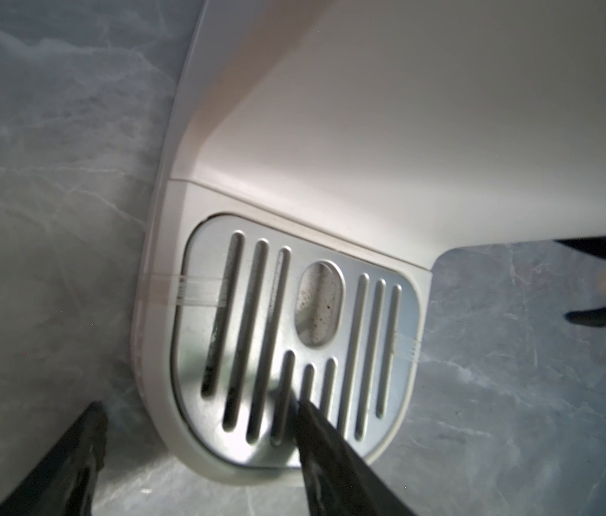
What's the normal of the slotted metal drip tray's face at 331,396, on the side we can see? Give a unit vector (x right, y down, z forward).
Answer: (0.63, -0.01, -0.78)
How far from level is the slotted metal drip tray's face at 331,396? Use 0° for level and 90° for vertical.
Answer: 1 degree.
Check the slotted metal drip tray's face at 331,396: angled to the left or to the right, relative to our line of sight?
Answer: Right.
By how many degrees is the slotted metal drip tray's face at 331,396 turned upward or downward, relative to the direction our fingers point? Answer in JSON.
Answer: {"direction": "up", "degrees": 28}
